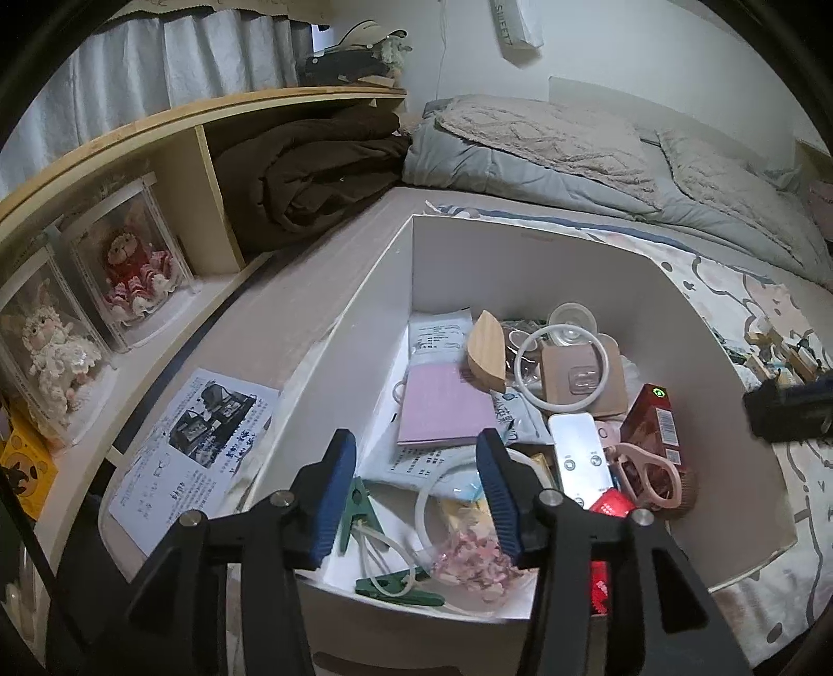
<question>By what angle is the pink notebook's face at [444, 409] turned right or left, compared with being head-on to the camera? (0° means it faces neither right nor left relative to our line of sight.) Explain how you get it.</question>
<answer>Normal (right, down, forward): [-0.13, -0.90, -0.42]
Result: left by 7 deg</answer>
